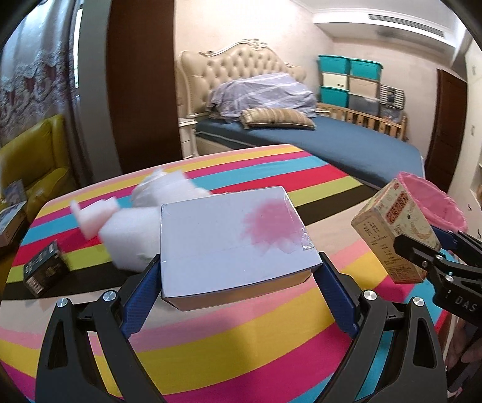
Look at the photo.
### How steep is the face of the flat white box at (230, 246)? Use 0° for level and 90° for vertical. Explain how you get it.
Normal (right, down, forward): x=0.03, y=-0.68, z=-0.73
Up: x=-0.01, y=-0.83, z=-0.56
Result: 13 degrees

